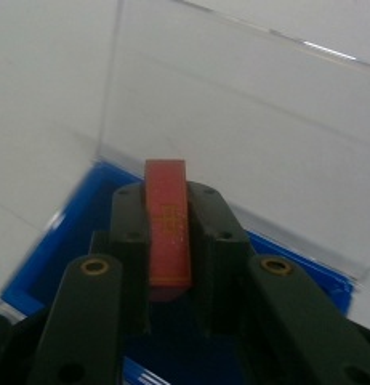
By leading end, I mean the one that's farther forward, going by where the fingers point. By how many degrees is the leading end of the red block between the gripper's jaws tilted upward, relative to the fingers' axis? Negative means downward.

44

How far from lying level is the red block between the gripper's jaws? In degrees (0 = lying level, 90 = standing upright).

0°

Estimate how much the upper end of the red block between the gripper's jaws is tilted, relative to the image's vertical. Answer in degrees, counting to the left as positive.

5

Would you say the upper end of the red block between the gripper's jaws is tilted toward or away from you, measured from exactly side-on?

Away

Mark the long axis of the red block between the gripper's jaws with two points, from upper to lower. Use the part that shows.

(163, 160) and (175, 300)

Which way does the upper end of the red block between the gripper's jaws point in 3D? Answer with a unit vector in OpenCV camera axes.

x=-0.10, y=-0.88, z=0.46

